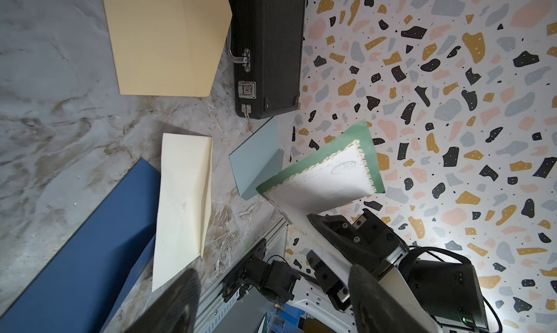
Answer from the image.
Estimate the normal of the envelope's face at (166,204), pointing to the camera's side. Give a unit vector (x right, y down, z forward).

(0.95, 0.19, -0.25)

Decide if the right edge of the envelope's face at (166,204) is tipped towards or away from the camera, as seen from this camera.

away

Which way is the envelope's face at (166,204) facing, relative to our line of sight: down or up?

down

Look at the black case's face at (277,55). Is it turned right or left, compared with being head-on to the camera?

right

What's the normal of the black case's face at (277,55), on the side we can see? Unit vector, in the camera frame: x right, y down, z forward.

(0.89, 0.21, -0.41)

